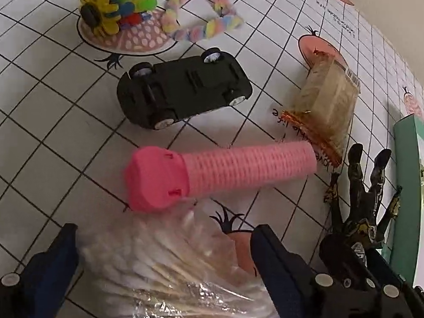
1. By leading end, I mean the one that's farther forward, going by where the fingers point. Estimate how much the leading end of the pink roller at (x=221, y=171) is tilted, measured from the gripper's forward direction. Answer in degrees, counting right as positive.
71
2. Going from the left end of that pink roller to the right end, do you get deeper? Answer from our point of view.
Yes.
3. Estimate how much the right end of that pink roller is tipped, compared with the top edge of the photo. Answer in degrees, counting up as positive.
9
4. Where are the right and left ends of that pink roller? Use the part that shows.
(x=315, y=155) and (x=125, y=185)
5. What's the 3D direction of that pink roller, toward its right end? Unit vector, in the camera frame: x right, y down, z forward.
[0.87, -0.11, 0.47]
